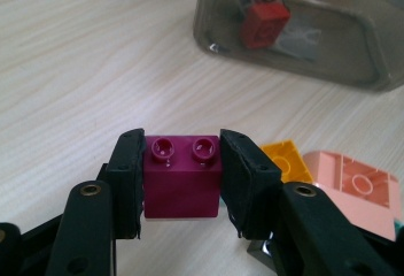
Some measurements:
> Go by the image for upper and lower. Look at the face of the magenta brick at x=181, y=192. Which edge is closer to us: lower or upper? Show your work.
Normal (right, down, forward): (0.15, 0.28, -0.95)
Result: upper
